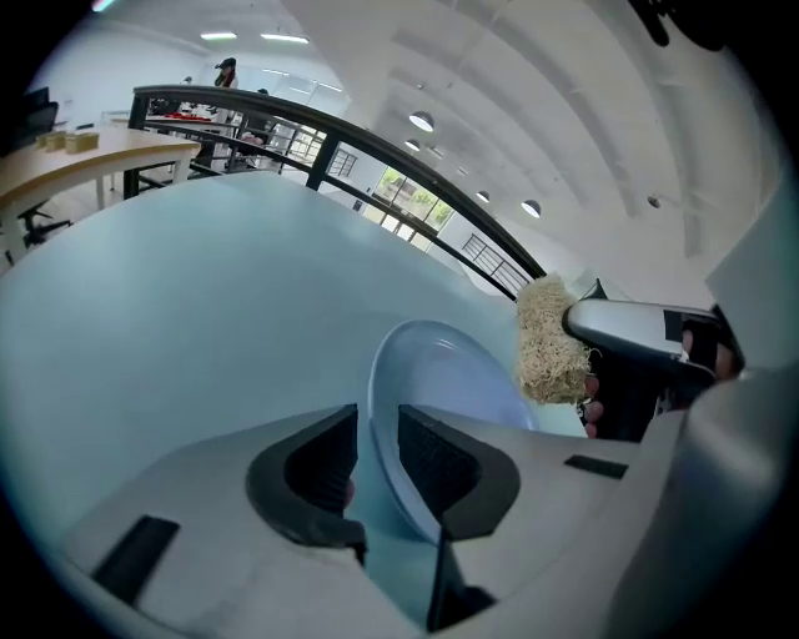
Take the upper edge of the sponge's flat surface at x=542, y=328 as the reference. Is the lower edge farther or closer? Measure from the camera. Closer
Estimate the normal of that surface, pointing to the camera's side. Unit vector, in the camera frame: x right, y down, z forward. (-0.66, -0.39, -0.64)
